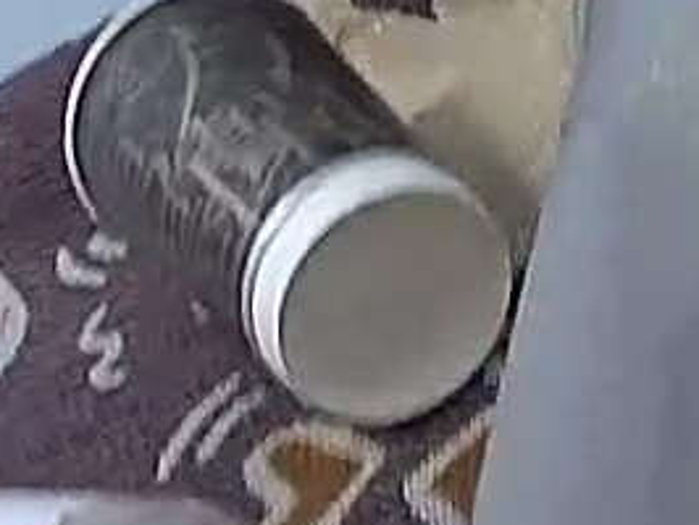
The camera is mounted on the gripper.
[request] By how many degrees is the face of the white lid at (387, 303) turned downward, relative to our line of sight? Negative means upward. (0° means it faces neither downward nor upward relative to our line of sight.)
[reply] 26
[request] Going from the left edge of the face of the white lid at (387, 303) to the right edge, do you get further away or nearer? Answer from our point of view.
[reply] further away
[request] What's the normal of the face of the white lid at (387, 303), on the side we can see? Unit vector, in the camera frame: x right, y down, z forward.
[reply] x=0.38, y=0.38, z=-0.84
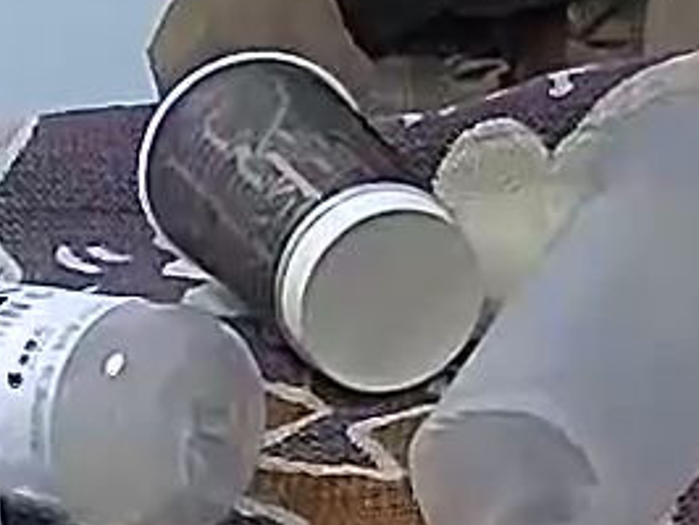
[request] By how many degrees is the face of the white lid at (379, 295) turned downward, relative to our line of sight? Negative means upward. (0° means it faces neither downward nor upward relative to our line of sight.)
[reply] 22
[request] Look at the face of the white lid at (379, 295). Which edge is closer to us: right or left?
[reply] left
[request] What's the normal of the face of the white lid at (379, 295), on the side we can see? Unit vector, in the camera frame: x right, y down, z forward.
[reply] x=0.35, y=0.33, z=-0.88
